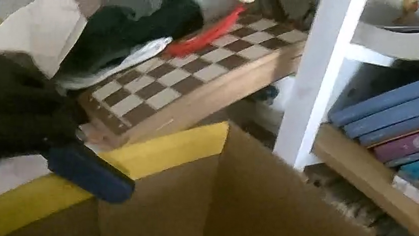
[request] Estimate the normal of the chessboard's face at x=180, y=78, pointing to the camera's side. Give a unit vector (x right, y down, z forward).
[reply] (-0.21, -0.77, -0.60)
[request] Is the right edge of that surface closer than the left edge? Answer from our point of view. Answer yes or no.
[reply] yes
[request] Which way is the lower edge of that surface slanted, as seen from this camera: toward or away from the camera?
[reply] toward the camera
